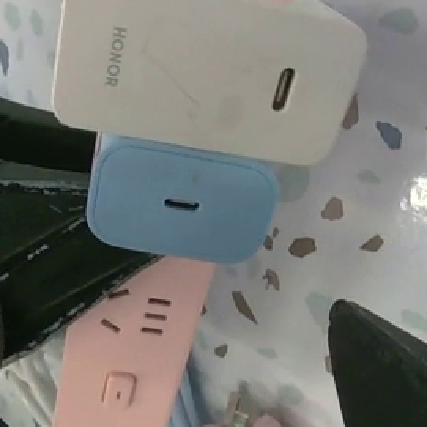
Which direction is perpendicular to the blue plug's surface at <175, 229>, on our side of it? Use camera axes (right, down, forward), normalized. (0.04, 0.48, -0.88)
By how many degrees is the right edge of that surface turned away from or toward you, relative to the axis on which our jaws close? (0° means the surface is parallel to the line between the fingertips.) 1° toward.
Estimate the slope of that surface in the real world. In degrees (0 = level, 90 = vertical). 46°.
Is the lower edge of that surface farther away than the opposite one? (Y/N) Y
